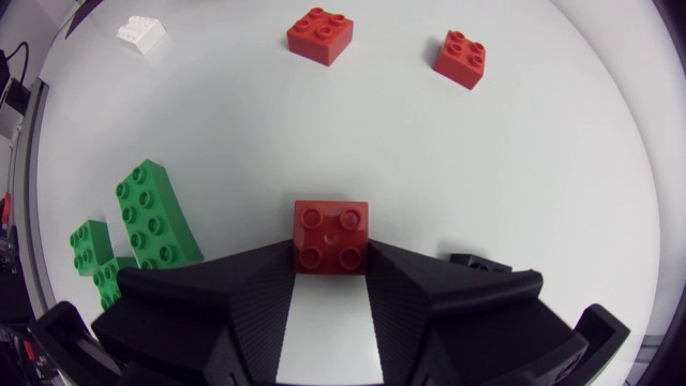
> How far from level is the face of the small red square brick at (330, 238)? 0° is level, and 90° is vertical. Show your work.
Normal (right, down, forward): x=0.04, y=-0.08, z=-1.00
Up: x=0.06, y=-0.20, z=-0.98
Result: 7 deg.
